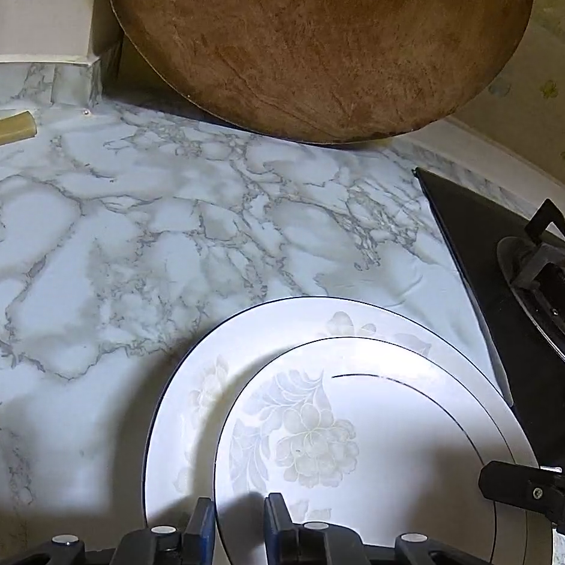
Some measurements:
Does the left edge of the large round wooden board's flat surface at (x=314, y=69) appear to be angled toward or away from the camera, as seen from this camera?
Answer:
Toward.
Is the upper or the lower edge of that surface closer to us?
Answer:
Upper.
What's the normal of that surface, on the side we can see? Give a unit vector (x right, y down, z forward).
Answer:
[0.12, 0.73, -0.67]
